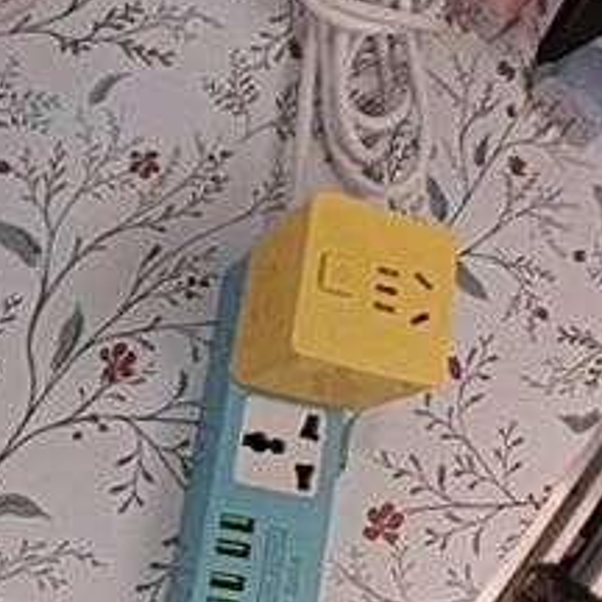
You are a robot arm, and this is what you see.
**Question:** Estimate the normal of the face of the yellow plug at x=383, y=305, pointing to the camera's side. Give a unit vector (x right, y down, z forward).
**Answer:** [0.39, -0.25, -0.89]

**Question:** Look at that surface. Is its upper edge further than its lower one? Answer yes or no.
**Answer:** Yes

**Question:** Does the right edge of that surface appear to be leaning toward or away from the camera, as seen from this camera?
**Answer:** Away

